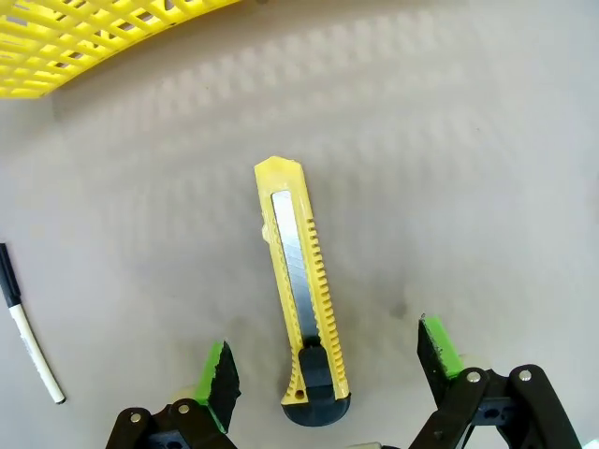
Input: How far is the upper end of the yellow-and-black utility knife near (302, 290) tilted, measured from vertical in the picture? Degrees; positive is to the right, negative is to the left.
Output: -12
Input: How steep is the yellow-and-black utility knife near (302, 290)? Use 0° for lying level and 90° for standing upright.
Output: 6°.
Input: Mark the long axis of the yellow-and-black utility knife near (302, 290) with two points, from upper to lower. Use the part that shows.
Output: (275, 156) and (331, 424)
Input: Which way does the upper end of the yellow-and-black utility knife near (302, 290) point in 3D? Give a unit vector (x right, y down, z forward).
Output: x=-0.20, y=-0.98, z=0.02
